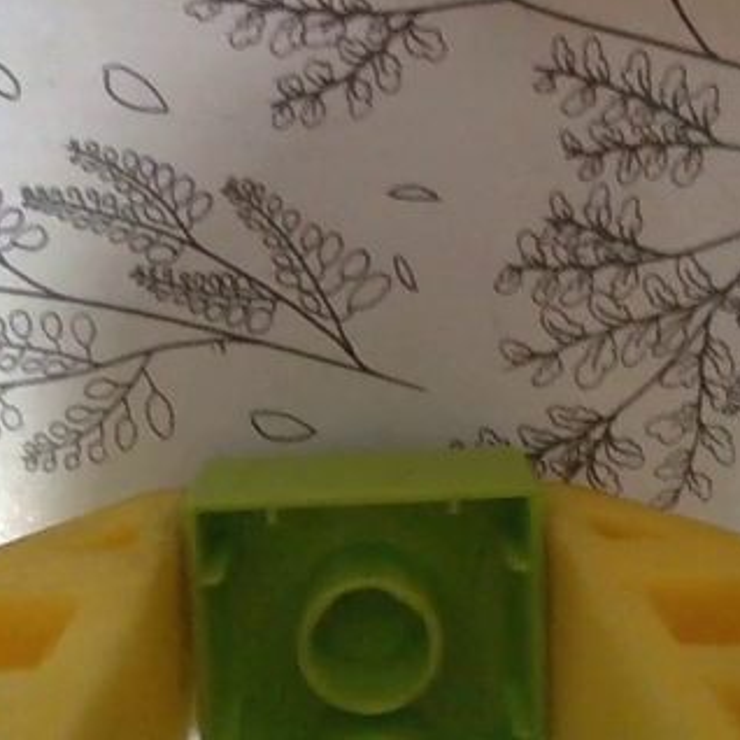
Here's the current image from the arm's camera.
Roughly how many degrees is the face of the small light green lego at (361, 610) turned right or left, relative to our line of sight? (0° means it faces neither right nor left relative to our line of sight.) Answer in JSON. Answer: {"direction": "right", "degrees": 2}
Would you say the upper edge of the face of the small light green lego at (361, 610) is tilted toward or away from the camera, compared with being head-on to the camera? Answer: Toward
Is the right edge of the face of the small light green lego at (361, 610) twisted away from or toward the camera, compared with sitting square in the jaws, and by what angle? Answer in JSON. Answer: {"direction": "away", "degrees": 1}
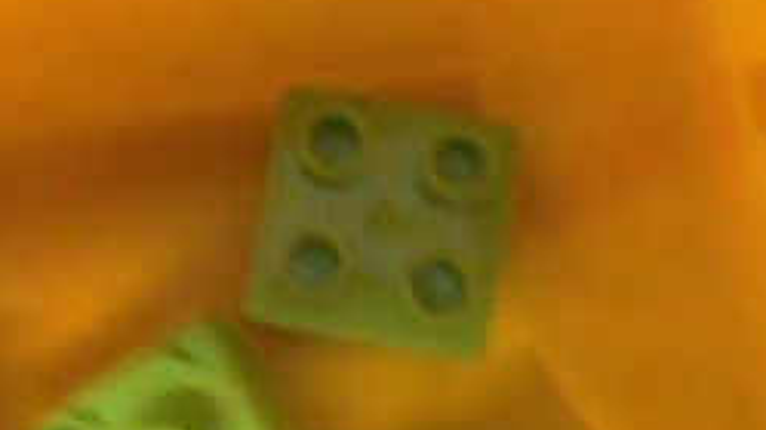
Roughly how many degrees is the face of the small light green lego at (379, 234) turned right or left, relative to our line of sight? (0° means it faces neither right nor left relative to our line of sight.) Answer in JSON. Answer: {"direction": "right", "degrees": 6}
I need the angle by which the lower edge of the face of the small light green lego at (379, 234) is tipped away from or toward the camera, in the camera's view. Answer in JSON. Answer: {"direction": "toward", "degrees": 8}
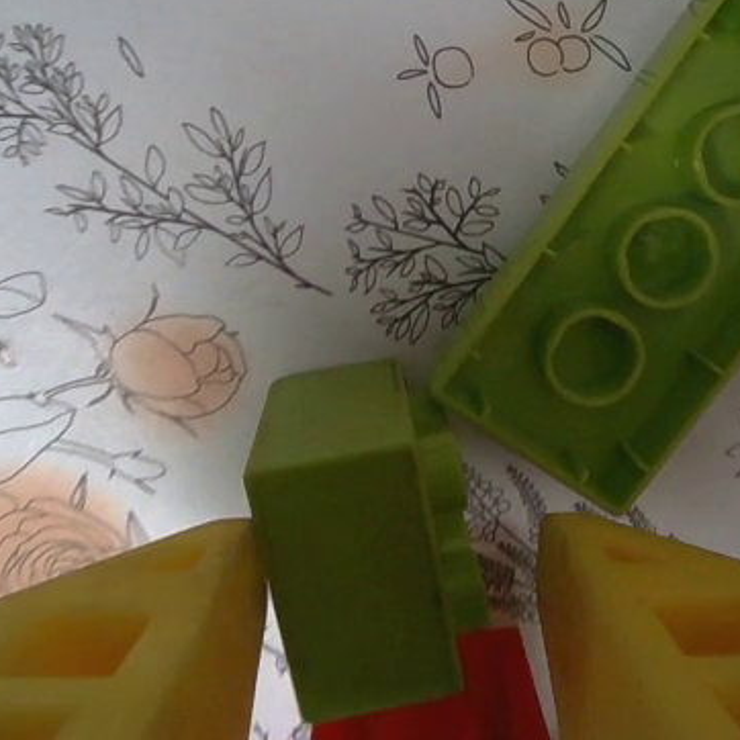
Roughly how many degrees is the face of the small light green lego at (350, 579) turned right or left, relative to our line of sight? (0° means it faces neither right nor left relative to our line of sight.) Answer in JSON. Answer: {"direction": "left", "degrees": 1}
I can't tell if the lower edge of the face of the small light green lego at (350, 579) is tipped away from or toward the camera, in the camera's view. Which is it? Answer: Away
